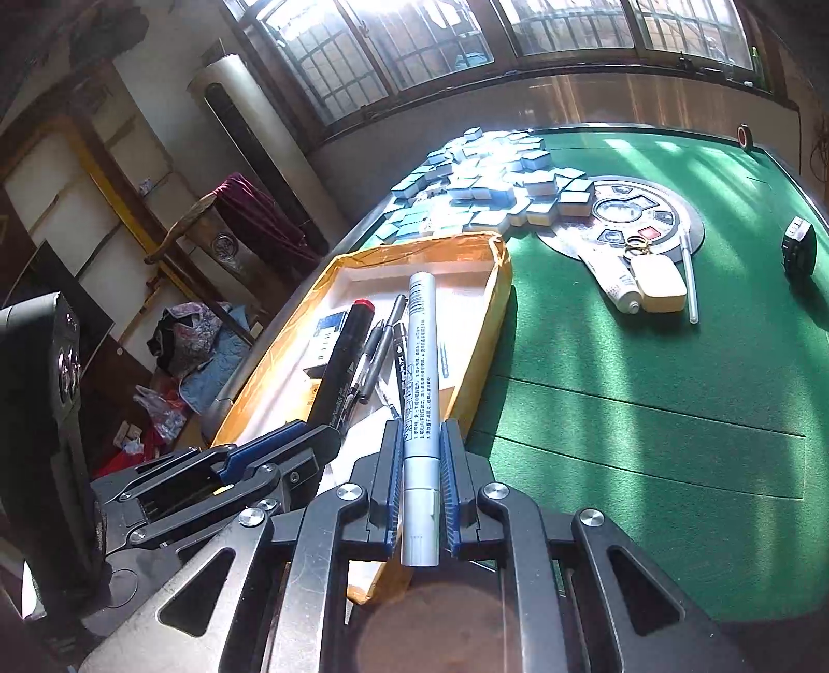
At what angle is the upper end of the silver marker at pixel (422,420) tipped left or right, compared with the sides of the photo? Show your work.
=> Ends: upper (422,272); lower (421,567)
Result: 0 degrees
